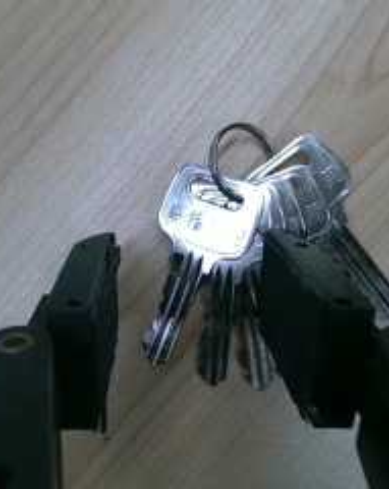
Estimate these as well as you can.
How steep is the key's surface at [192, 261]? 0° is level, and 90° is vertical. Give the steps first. Normal (right, down, forward): x=0.00, y=0.02, z=-1.00
Up: x=0.04, y=-0.03, z=-1.00
Result: 3 degrees
